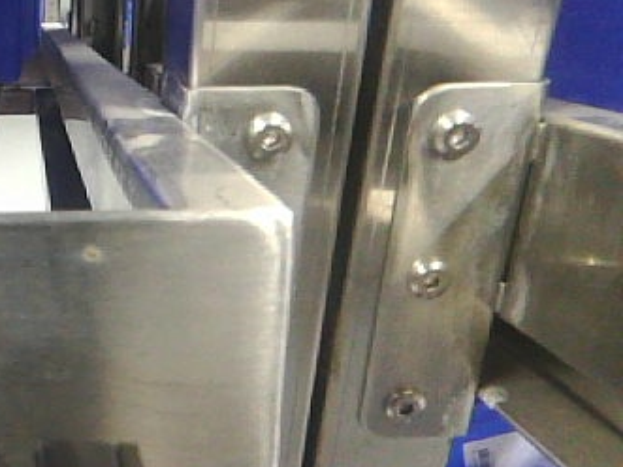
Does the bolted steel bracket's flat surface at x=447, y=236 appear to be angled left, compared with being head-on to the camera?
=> nope
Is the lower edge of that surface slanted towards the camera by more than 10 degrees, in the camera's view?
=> nope
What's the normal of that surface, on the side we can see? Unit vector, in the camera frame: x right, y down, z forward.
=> x=0.24, y=0.42, z=-0.88
